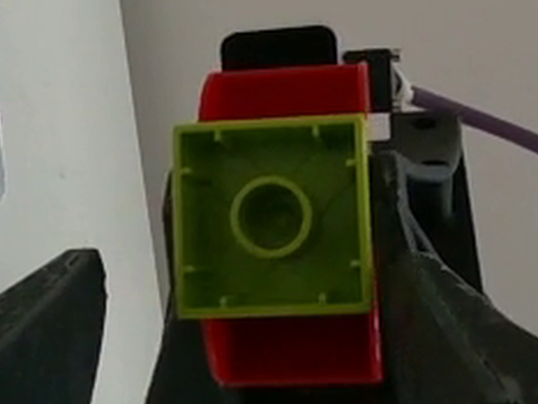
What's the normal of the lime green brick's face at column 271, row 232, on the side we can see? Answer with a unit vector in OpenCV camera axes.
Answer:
(-0.16, -0.04, -0.99)
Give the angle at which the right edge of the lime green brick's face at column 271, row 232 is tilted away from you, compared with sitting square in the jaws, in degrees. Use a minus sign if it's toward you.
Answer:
-8
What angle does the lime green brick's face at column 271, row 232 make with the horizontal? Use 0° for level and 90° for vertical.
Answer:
90 degrees
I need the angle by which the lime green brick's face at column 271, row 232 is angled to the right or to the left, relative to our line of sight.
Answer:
9 degrees to the left
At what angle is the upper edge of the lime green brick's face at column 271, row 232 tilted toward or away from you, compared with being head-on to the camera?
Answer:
0 degrees
